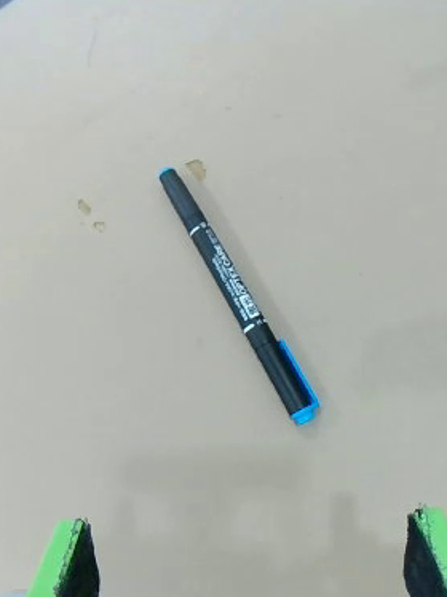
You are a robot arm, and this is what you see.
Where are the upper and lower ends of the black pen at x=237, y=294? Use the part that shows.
x=163, y=170 and x=310, y=419
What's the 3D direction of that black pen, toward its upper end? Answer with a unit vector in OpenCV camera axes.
[-0.49, -0.83, 0.26]
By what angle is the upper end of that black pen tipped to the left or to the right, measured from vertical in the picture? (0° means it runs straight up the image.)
left by 31°
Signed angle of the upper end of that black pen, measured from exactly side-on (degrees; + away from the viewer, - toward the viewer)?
16
